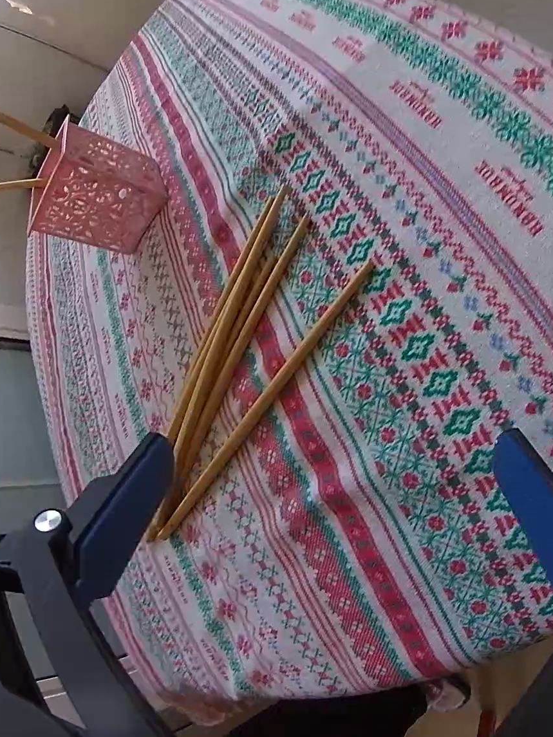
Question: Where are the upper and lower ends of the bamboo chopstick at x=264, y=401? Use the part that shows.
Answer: x=371, y=261 and x=160, y=540

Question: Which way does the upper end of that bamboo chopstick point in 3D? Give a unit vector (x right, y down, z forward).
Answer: (0.54, -0.72, -0.43)

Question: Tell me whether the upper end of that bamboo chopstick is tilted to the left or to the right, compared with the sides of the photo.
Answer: Right.

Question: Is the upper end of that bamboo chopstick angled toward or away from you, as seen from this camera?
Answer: Toward.

